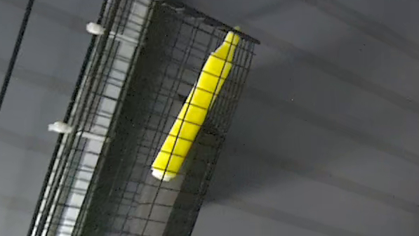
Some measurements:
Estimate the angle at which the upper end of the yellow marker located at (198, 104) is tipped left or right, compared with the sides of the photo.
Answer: 27 degrees right
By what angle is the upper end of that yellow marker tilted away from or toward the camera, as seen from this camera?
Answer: 4 degrees toward
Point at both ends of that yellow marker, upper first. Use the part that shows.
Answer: (234, 32) and (160, 179)
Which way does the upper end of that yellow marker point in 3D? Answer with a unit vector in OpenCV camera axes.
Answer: (0.44, -0.89, -0.07)
